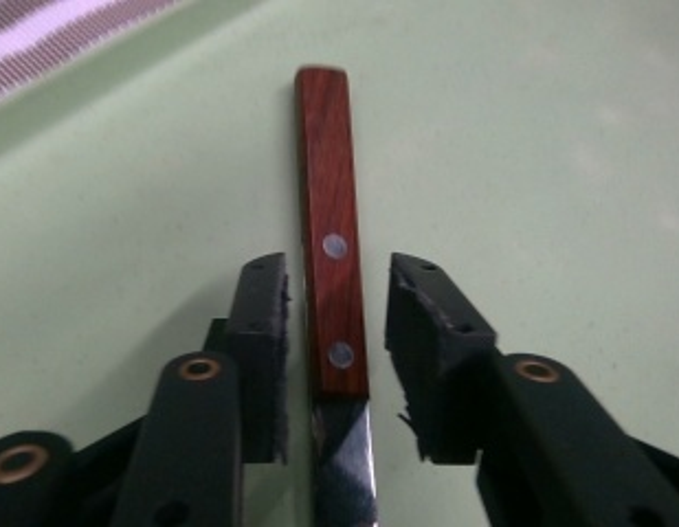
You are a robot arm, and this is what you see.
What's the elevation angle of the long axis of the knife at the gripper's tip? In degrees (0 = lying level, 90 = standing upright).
2 degrees.

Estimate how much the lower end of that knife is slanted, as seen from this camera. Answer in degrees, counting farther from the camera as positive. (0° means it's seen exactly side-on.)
-24

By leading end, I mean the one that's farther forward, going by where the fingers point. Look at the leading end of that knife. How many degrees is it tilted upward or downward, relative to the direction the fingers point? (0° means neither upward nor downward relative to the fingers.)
49 degrees upward.

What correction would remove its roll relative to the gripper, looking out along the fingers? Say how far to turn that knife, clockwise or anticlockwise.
Turn it 2 degrees clockwise.

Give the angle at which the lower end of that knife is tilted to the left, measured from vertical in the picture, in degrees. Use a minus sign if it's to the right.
-3

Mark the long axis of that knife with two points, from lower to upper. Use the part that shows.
(x=348, y=526) and (x=322, y=65)

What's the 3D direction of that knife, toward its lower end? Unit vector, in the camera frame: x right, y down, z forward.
[0.05, 0.92, -0.39]

